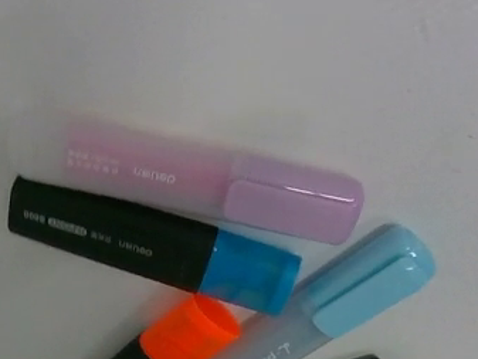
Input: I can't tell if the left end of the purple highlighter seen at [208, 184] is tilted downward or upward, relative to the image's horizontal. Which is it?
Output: Up
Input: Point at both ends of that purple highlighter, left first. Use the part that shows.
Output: [59, 149] and [357, 219]
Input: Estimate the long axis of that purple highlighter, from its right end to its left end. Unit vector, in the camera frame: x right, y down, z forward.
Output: [-0.97, -0.23, -0.01]
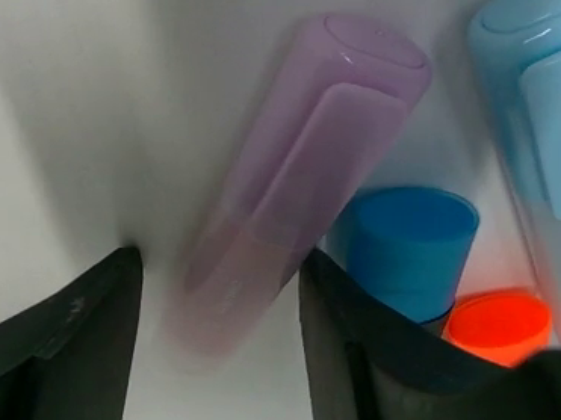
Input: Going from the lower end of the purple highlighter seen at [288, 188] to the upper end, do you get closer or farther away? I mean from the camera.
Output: Closer
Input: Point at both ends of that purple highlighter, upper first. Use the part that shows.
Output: [386, 25] and [192, 347]
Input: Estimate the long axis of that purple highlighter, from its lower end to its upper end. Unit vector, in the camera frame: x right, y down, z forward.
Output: [0.40, -0.65, -0.64]
